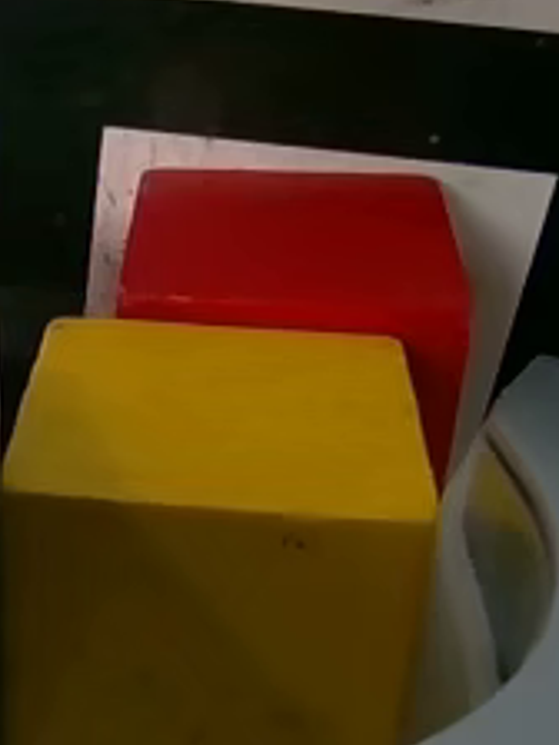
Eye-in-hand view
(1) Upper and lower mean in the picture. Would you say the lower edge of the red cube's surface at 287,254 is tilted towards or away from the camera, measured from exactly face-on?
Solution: towards
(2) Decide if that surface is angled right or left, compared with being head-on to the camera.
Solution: right
